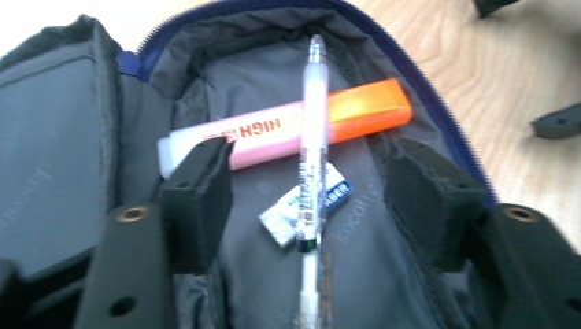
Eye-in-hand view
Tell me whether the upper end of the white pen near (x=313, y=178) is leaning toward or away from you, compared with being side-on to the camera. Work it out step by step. Ends: upper (x=317, y=34); lower (x=308, y=328)
Axis, lower to upper (right, down, forward): [0.05, -0.98, 0.17]
Result: Away
